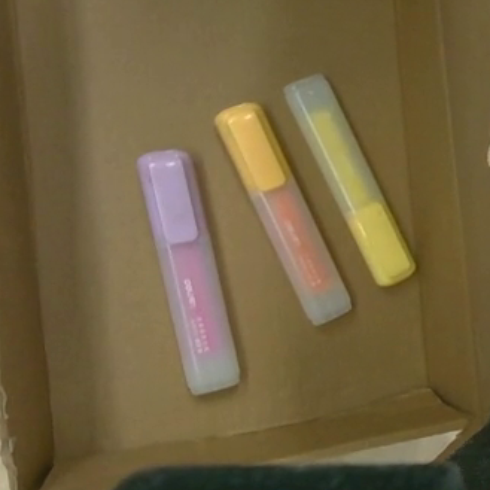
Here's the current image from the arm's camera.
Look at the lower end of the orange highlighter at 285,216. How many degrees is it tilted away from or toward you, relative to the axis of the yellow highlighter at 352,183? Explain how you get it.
Ends: lower 332,319; upper 235,106
Axis, upper to lower (right, down, forward): [0.39, 0.92, -0.02]
Other ends: lower 399,281; upper 302,79
Other axis, upper to lower: [0.41, 0.91, -0.10]
Result: away from me by 5°

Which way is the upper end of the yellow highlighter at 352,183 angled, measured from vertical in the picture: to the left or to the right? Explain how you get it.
Ends: upper 302,79; lower 399,281
Result: to the left

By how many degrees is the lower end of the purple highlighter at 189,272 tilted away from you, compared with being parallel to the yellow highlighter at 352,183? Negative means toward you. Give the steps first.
Ends: lower 215,391; upper 164,151
Axis, upper to lower (right, down, forward): [0.19, 0.98, -0.05]
Other ends: lower 399,281; upper 302,79
Other axis, upper to lower: [0.41, 0.91, -0.10]
Result: 4

